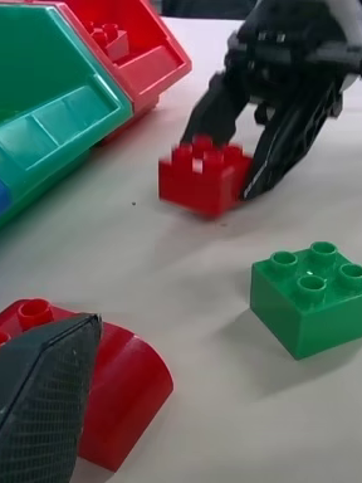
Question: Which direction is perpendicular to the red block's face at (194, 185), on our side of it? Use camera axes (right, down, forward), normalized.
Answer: x=-0.59, y=0.31, z=-0.75

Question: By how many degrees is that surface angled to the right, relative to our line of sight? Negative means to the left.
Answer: -36

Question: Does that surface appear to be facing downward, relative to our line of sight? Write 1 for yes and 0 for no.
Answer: 1

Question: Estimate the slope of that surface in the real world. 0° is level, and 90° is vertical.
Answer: 83 degrees

